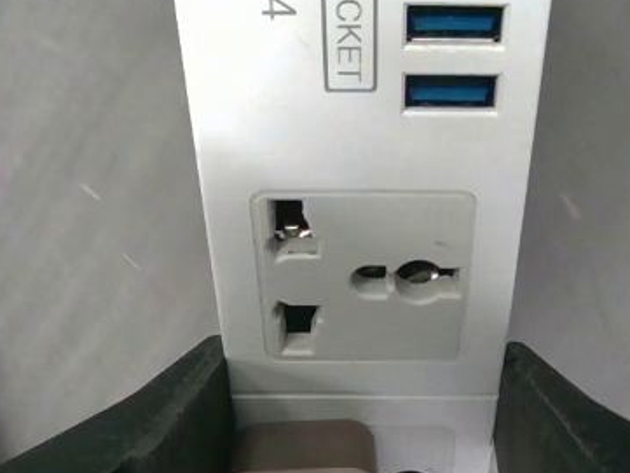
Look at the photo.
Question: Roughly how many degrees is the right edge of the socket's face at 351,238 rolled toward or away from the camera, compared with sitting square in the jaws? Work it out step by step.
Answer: Normal (right, down, forward): [-0.04, 0.53, -0.85]
Line between the fingertips: [1.00, 0.00, -0.08]
Result: 2° away from the camera

